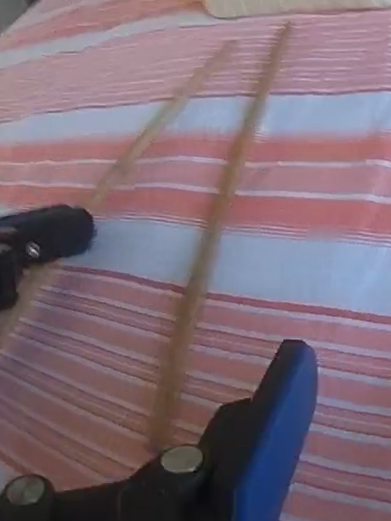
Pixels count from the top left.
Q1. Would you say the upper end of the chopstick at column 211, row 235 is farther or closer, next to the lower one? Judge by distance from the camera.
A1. Farther

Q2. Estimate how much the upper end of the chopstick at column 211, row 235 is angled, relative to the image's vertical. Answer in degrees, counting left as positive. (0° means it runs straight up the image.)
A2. -18

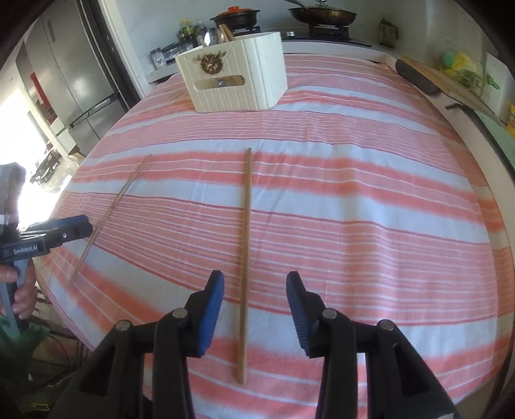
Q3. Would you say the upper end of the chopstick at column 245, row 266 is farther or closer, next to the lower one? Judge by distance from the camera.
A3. Farther

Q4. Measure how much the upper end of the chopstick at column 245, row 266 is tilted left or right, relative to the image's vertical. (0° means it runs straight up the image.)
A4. 2° right

